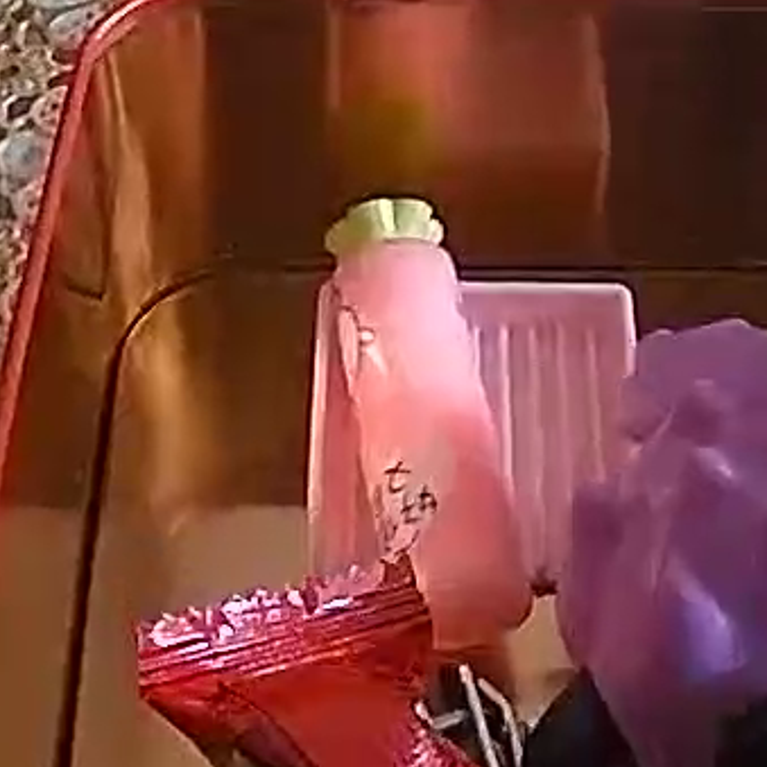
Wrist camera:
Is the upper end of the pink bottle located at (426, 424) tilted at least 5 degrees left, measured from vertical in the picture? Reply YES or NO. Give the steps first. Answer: Ends: upper (370, 201); lower (482, 647)
Result: YES
